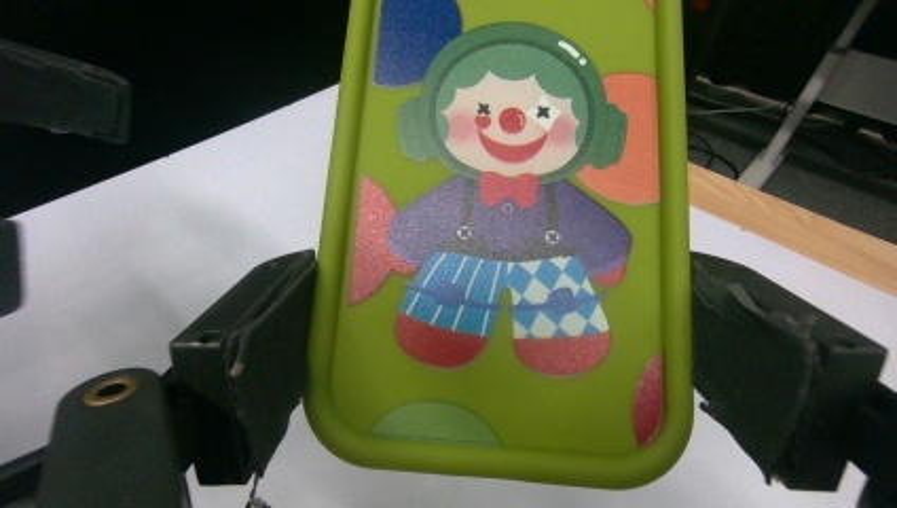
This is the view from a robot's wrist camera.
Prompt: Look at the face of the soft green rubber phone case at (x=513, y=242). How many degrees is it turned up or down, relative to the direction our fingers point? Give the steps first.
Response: Normal (right, down, forward): x=-0.05, y=-0.16, z=-0.99
Fingers: x=-0.01, y=-0.31, z=0.95
Result: Up by 28 degrees.

